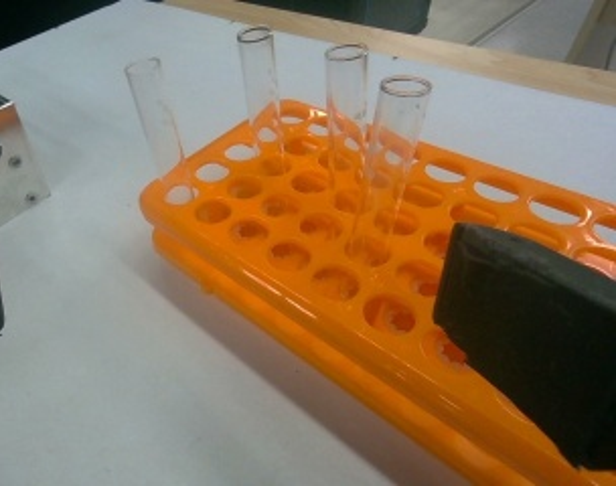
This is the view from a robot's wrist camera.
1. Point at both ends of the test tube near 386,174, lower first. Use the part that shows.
368,265 and 405,76
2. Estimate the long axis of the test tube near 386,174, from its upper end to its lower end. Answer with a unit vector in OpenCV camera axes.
x=-0.03, y=0.69, z=0.72
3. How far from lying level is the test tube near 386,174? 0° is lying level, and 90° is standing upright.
88 degrees.
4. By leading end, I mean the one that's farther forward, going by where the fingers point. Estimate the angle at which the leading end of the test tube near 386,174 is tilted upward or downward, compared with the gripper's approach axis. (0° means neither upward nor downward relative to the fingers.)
62 degrees downward.
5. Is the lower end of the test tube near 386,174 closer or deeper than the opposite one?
Deeper.
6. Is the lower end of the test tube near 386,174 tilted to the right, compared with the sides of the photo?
No.
